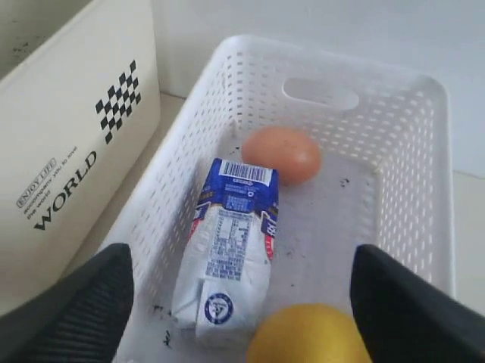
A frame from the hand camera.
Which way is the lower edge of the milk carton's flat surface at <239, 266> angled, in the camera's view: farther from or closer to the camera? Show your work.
Normal (right, down, forward): [0.15, -0.50, -0.85]
Result: closer
